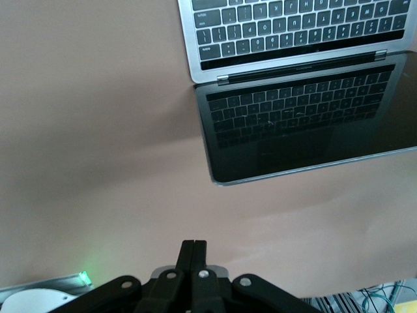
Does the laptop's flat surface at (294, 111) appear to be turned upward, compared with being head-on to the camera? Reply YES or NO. YES
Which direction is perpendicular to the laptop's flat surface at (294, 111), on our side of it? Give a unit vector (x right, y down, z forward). (-0.12, -0.80, -0.59)
